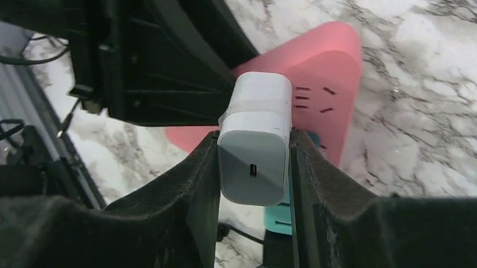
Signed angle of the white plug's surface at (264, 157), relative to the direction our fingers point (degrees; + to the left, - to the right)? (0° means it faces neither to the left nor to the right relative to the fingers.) 4
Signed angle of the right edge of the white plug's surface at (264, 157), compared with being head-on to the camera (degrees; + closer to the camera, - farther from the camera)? 7
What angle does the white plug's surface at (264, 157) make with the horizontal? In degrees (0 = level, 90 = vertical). 45 degrees
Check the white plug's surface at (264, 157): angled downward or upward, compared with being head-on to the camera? Down
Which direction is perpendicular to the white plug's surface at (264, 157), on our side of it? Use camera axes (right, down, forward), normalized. x=-0.16, y=0.56, z=-0.81
